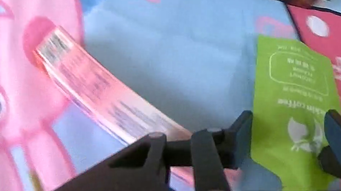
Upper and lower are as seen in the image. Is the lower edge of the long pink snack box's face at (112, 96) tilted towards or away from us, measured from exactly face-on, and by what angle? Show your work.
Normal (right, down, forward): (0.19, -0.33, -0.92)
Result: towards by 19°
